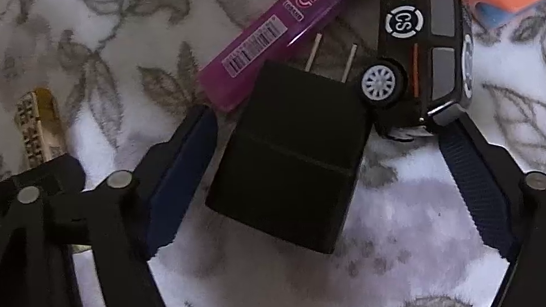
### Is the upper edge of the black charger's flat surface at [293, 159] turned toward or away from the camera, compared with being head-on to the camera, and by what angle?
1° toward the camera

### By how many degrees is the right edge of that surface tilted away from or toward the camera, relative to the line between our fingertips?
4° toward the camera

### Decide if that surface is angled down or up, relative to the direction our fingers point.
up

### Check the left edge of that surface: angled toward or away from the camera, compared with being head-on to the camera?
away from the camera

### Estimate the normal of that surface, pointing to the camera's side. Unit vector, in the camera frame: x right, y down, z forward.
(-0.21, 0.00, -0.98)

